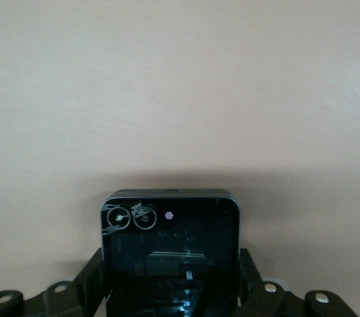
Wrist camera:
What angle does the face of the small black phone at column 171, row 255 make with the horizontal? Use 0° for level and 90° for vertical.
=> 5°
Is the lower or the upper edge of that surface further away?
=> lower
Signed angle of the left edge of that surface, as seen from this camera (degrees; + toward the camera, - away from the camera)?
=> -4
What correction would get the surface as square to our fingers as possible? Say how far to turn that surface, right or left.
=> 0°
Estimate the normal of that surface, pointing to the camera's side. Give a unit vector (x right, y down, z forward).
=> [-0.03, 0.07, -1.00]
